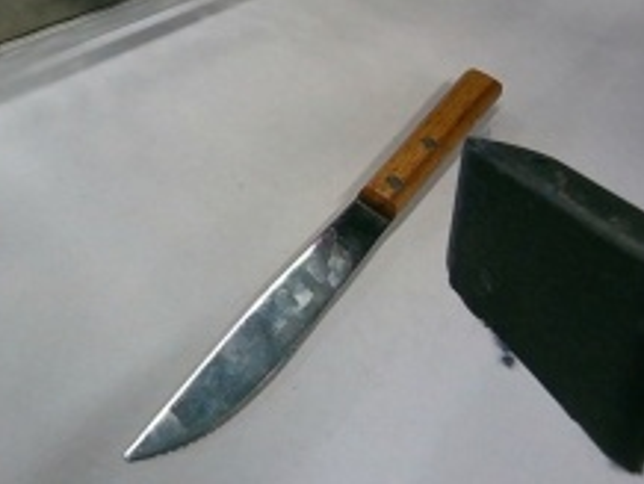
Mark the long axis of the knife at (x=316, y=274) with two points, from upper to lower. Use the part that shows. (x=489, y=76) and (x=140, y=472)
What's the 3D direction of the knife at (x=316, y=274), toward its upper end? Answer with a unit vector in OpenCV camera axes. [0.54, -0.59, 0.60]
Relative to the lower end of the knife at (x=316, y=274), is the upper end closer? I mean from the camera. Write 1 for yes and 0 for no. 0
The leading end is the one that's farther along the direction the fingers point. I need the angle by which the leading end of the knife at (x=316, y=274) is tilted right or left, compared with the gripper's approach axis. right by 45 degrees
